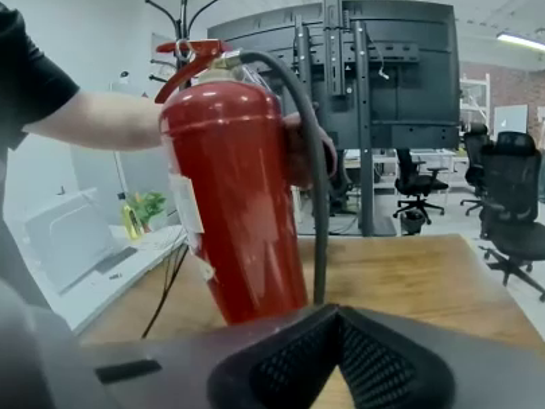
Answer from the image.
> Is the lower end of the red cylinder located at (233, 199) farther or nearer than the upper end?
farther
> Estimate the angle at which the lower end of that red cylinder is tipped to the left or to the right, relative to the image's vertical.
13° right
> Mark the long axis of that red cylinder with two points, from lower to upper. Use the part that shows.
(270, 320) and (214, 70)
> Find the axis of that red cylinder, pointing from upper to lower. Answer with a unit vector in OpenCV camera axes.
x=0.17, y=0.94, z=0.31
